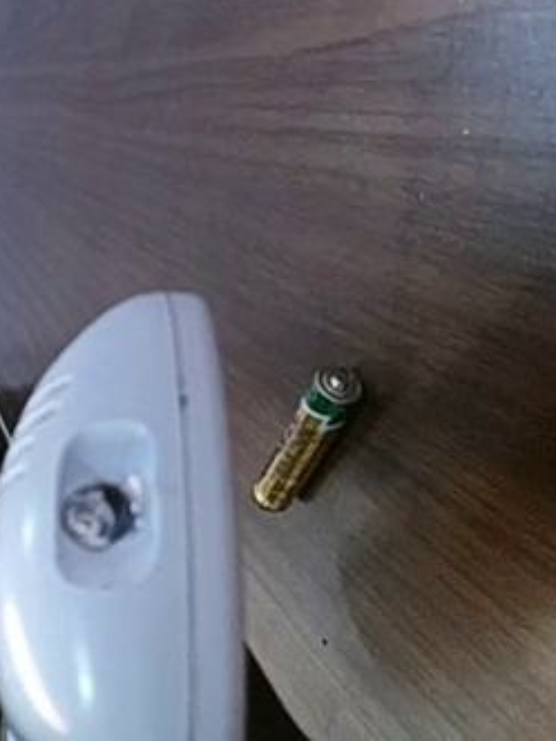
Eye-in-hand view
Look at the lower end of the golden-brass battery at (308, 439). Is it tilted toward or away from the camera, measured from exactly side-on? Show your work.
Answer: Ends: lower (265, 509); upper (348, 367)
Axis, upper to lower (right, down, forward): (-0.32, 0.67, 0.67)
Result: away
